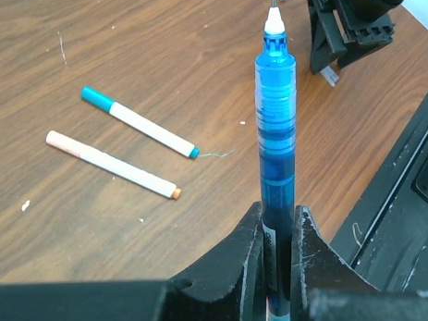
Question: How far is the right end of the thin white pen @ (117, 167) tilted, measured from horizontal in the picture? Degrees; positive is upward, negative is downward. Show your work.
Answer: Ends: right (179, 194); left (47, 135)
Result: -24

